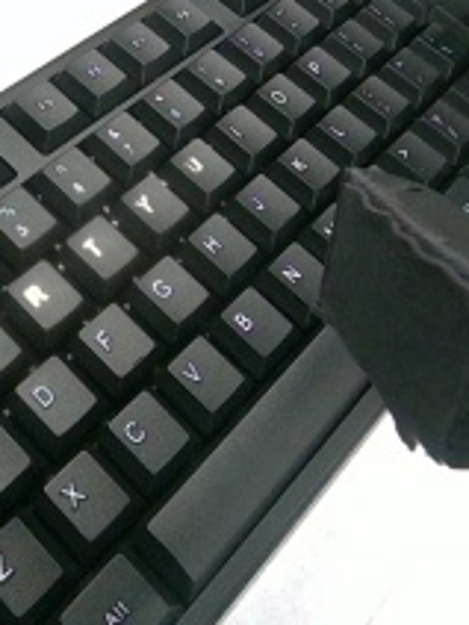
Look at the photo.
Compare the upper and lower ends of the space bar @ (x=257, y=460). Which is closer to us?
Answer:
lower
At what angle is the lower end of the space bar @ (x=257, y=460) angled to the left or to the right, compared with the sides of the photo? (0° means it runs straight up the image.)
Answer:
40° left
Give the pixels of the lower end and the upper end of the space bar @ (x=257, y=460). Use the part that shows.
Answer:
(x=160, y=575) and (x=351, y=346)
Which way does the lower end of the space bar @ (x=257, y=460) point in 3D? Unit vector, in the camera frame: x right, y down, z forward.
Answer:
x=-0.59, y=0.62, z=-0.51
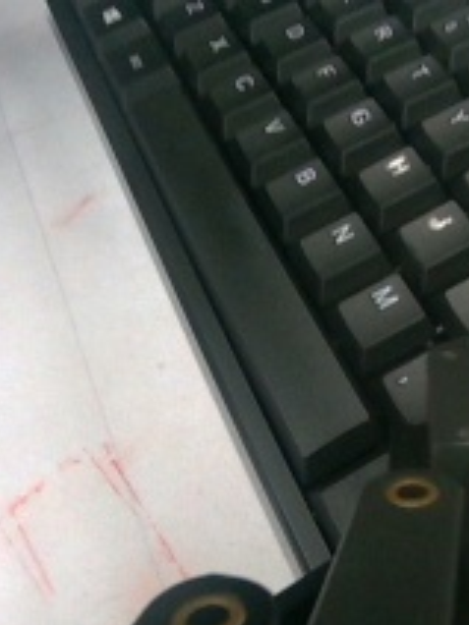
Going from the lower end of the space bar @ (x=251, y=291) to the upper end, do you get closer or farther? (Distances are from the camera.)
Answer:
farther
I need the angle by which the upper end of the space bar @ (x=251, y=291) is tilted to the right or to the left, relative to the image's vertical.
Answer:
27° left
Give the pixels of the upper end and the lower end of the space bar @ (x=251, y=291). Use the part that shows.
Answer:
(x=150, y=94) and (x=342, y=466)
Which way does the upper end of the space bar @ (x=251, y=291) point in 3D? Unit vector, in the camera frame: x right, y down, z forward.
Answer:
x=-0.34, y=-0.72, z=0.61
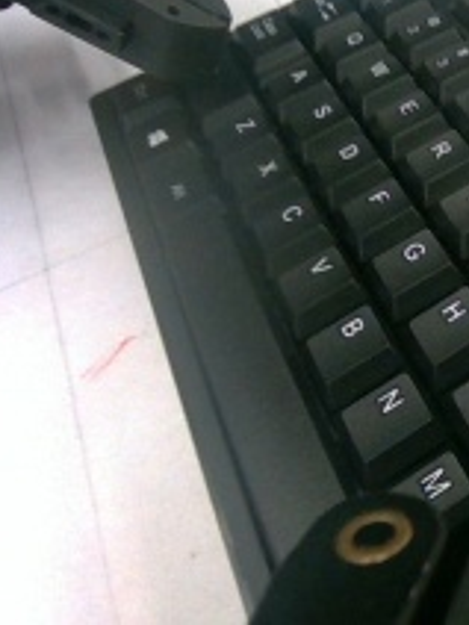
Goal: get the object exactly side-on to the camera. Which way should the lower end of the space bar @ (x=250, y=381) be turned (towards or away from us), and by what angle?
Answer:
turn it 39° away from us
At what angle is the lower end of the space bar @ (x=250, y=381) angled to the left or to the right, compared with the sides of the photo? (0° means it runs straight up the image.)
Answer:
21° right
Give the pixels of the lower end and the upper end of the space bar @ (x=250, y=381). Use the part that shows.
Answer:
(x=314, y=548) and (x=185, y=212)
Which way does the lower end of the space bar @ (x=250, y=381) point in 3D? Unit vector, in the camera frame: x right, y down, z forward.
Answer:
x=0.25, y=0.70, z=-0.67
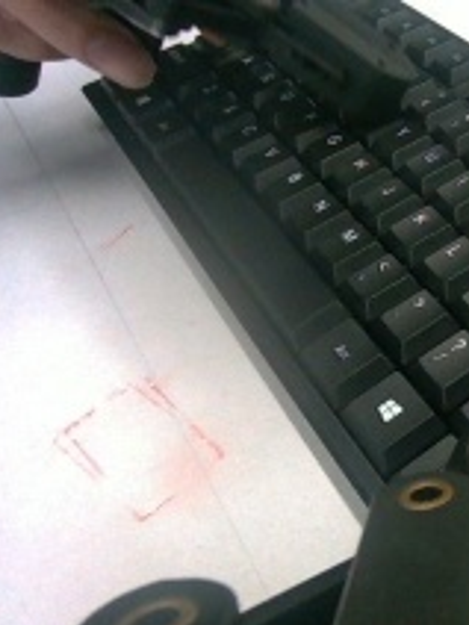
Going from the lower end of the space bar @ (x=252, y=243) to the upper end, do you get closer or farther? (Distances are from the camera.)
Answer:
farther
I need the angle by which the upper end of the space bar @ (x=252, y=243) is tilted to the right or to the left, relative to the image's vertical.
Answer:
37° left
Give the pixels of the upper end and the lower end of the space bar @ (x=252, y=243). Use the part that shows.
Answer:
(x=174, y=142) and (x=321, y=333)
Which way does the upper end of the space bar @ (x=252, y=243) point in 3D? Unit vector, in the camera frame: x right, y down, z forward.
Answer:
x=-0.31, y=-0.54, z=0.78
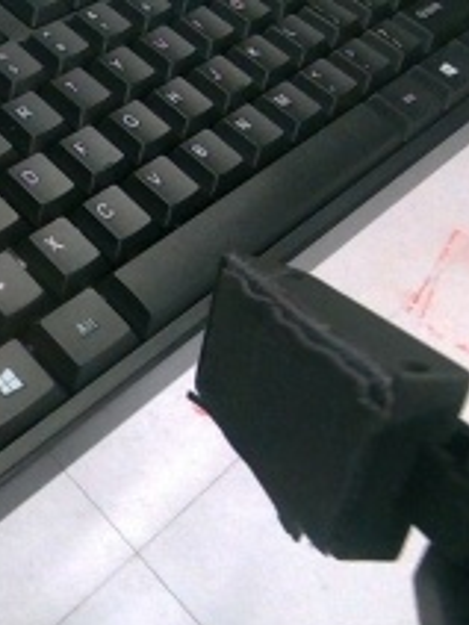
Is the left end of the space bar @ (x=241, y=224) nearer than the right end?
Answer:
yes
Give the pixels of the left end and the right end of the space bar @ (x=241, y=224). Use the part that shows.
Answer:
(x=118, y=311) and (x=391, y=118)
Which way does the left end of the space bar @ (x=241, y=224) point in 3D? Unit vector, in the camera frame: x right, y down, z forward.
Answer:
x=-0.56, y=0.48, z=-0.68
